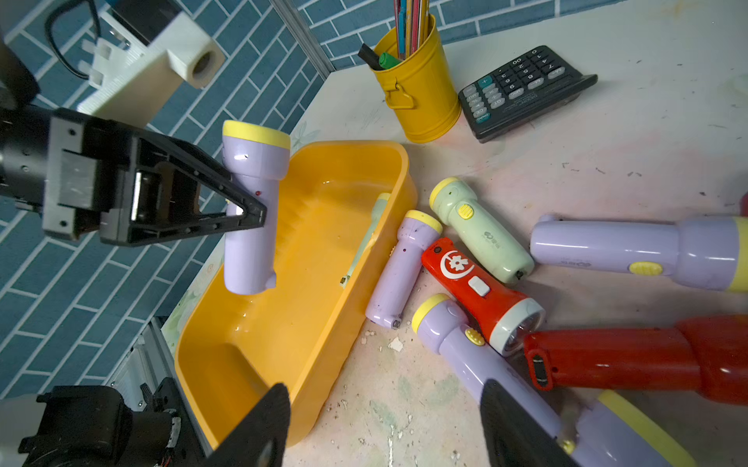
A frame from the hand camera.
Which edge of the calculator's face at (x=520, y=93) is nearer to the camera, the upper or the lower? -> lower
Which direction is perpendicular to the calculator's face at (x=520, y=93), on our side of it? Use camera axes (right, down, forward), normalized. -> [-0.50, -0.56, -0.66]
